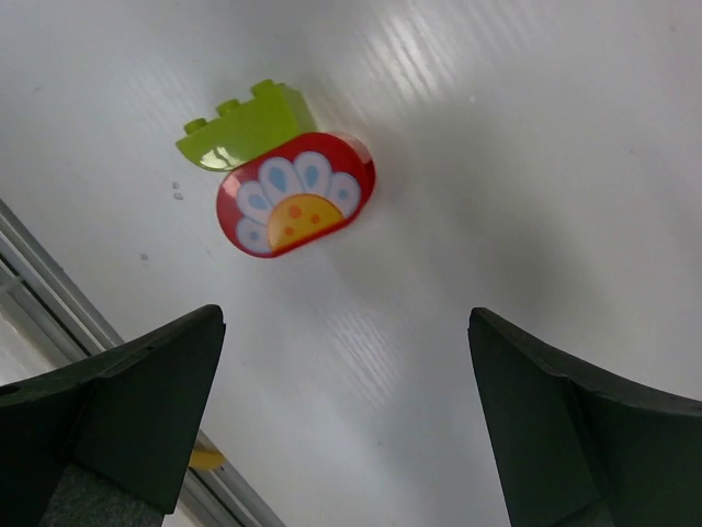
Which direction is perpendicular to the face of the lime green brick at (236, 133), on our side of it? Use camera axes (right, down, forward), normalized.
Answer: [-0.14, 0.29, -0.95]
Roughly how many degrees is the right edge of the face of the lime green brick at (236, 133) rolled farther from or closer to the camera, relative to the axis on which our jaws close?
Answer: Closer to the camera by 7°
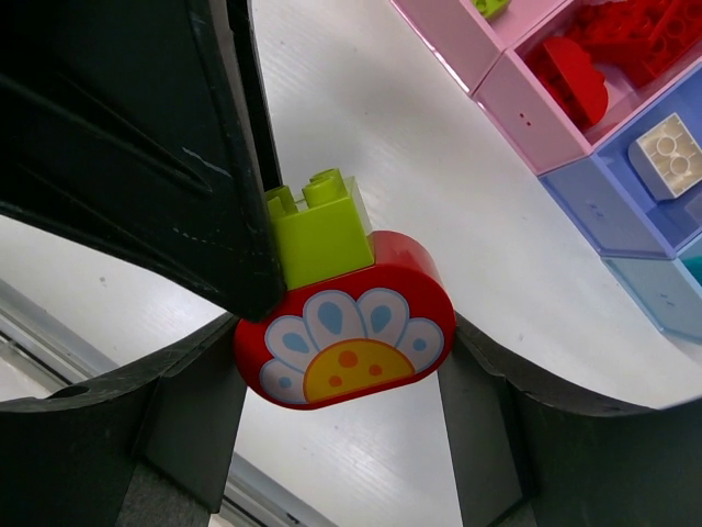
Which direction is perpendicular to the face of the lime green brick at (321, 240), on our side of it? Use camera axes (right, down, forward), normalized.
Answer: [-0.01, 0.29, -0.96]
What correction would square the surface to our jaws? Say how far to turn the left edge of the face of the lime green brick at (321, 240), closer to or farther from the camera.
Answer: Turn it farther from the camera by 1°
